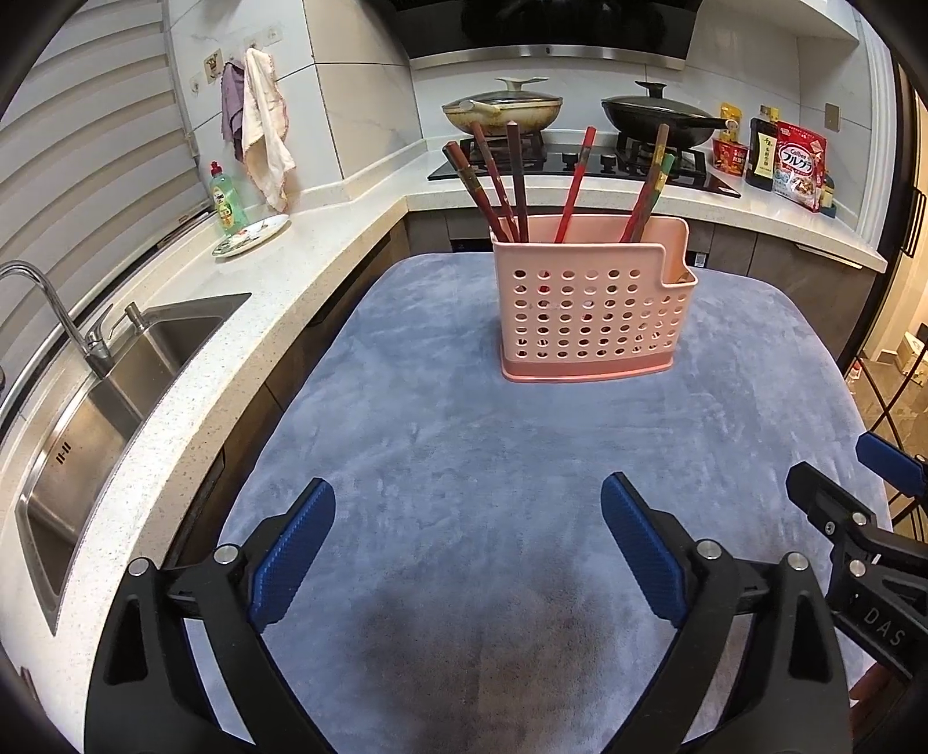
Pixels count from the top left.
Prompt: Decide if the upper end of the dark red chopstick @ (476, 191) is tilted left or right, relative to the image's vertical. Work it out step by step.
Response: Ends: upper (448, 142); lower (504, 241)
Result: Left

